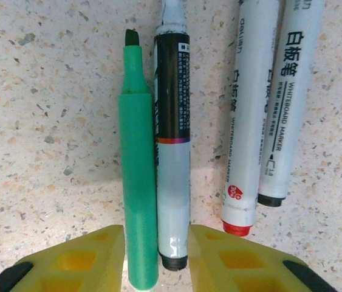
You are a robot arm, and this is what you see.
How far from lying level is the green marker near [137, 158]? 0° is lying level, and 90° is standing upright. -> 2 deg.
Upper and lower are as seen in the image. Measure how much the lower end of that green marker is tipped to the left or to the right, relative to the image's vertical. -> To the right by 3 deg.
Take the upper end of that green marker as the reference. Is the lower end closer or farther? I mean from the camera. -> Farther.
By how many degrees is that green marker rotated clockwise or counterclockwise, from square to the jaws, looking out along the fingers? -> Counterclockwise by 2 deg.
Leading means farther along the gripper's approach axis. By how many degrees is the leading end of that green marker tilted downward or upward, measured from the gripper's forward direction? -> Upward by 73 deg.
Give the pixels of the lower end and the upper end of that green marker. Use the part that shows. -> [145, 291] and [130, 29]
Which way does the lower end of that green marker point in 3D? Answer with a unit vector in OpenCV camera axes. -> (0.03, 0.99, 0.16)
